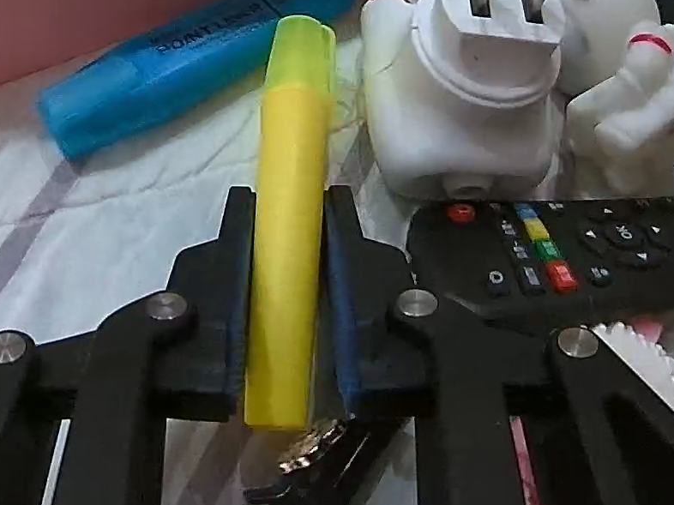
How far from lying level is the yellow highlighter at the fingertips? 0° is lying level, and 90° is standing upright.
4 degrees
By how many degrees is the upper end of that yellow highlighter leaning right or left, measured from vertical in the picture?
3 degrees right
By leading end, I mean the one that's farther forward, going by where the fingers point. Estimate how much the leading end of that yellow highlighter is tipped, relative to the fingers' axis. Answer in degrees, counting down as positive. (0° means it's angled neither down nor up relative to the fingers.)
-40
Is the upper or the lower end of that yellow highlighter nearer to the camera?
The lower end
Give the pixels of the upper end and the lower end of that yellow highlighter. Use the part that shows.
column 298, row 15 and column 275, row 429
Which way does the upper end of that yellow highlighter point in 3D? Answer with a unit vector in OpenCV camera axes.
[0.01, -0.97, 0.25]
